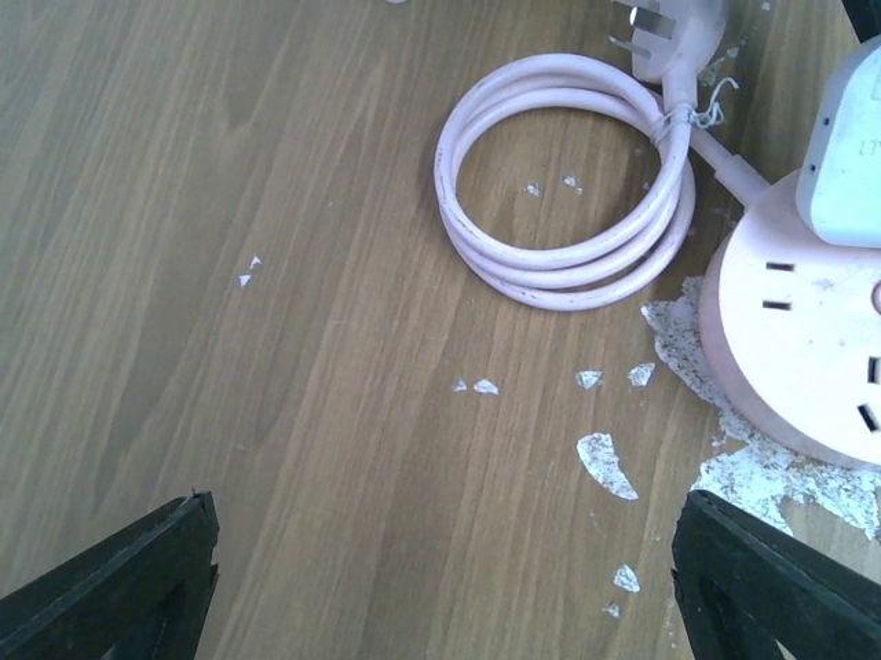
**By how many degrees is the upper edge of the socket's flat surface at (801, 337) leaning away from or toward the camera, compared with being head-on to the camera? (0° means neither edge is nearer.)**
12 degrees away

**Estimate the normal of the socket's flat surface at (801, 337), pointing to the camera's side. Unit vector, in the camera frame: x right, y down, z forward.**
x=-0.26, y=-0.21, z=-0.94

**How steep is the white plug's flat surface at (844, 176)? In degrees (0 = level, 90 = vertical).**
25 degrees

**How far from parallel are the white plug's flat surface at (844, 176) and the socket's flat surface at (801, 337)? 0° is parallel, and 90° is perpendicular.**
25 degrees

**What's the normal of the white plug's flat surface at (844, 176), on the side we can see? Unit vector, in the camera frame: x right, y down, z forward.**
x=-0.21, y=0.22, z=-0.95

